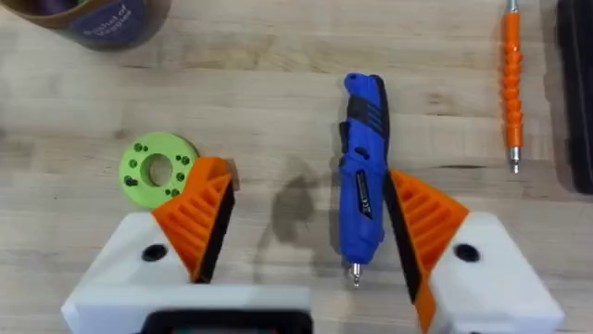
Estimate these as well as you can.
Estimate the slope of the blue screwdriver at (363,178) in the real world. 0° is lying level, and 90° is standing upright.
3°
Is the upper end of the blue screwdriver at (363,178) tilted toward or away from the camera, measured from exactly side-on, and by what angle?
away by 7°
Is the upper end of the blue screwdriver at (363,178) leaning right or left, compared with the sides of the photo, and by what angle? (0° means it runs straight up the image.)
right by 4°
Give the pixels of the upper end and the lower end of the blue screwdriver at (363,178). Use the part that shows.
(370,73) and (356,286)
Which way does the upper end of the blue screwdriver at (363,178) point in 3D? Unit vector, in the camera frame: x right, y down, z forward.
(0.09, -0.99, 0.12)
